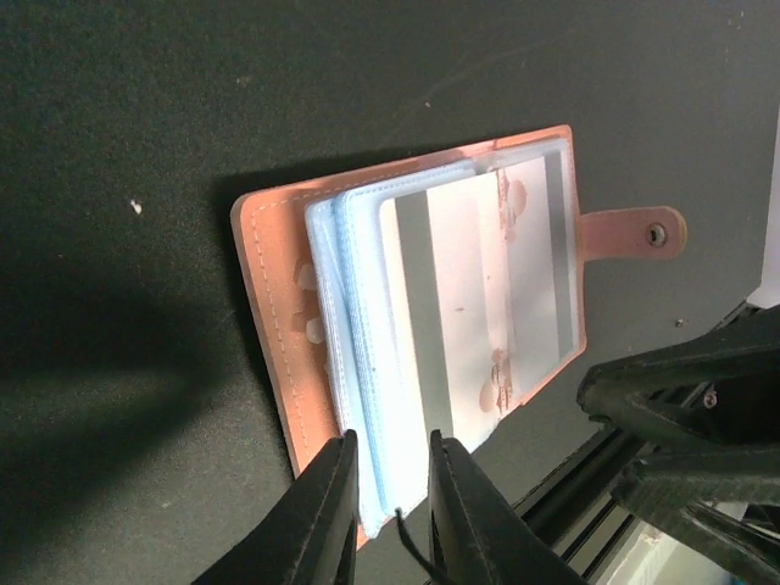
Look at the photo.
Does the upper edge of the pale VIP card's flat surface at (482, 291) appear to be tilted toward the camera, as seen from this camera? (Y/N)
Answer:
Y
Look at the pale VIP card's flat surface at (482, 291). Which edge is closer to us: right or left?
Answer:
The left edge
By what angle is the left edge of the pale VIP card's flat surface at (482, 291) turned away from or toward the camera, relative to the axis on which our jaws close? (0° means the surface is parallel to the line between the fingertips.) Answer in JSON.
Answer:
{"direction": "toward", "degrees": 47}
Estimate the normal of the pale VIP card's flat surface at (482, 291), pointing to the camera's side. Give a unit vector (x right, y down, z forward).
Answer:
[0.72, 0.10, -0.68]
